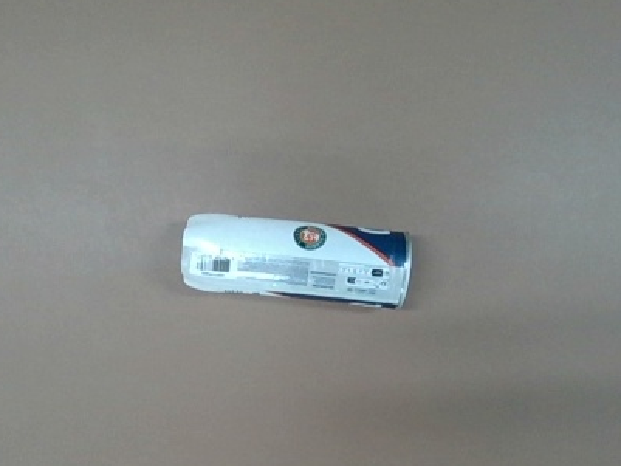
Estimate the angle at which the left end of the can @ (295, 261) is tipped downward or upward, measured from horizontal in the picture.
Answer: Up by 6°
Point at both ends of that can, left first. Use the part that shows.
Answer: (182, 248) and (410, 274)
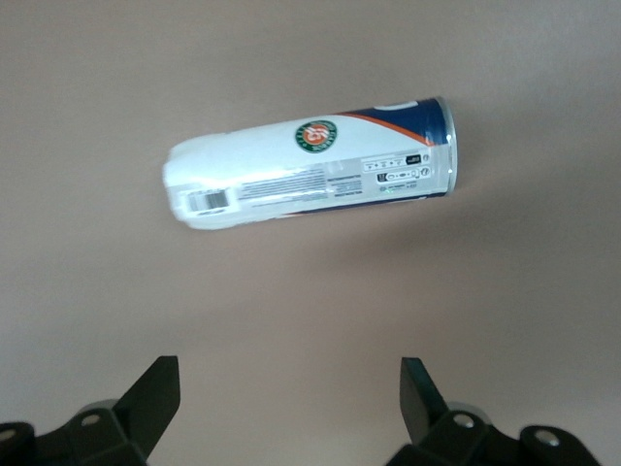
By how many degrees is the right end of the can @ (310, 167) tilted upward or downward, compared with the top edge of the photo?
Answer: Up by 10°
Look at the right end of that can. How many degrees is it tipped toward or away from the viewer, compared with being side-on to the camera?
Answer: Toward by 5°
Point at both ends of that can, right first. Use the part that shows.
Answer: (456, 141) and (167, 194)
